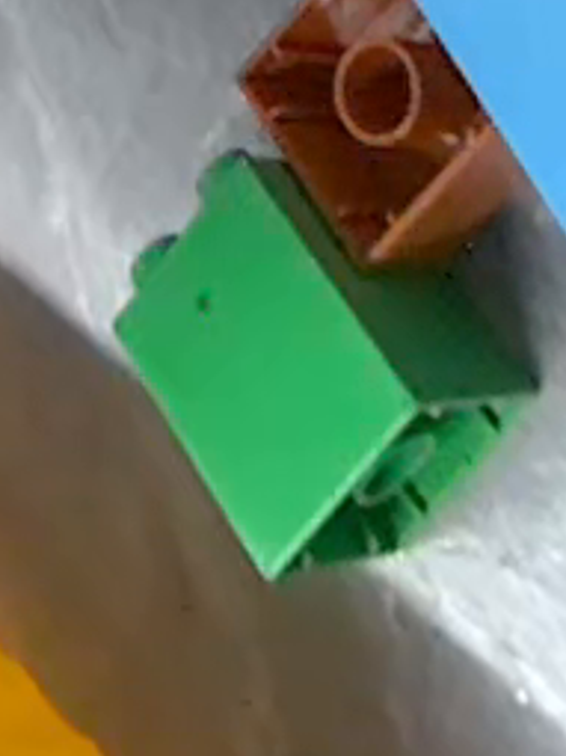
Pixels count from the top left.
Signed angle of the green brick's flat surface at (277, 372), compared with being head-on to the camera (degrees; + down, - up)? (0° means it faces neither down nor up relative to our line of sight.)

4

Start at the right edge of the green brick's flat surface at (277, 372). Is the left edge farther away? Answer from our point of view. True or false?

True

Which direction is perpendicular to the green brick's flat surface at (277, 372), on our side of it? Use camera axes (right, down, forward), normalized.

(-0.57, 0.06, -0.82)

